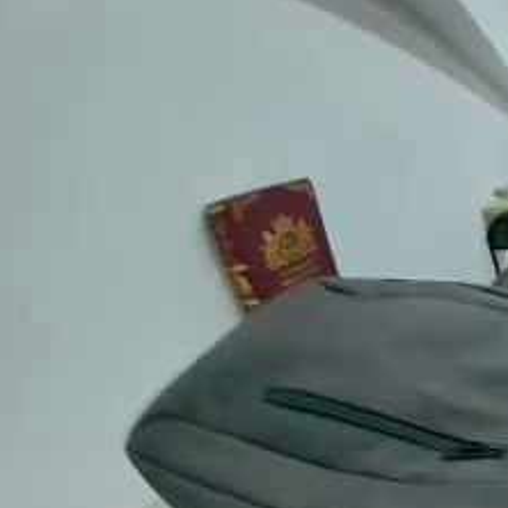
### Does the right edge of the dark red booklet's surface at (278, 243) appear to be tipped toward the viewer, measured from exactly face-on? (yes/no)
No.

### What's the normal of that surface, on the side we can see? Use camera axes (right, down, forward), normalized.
(0.52, -0.11, -0.85)

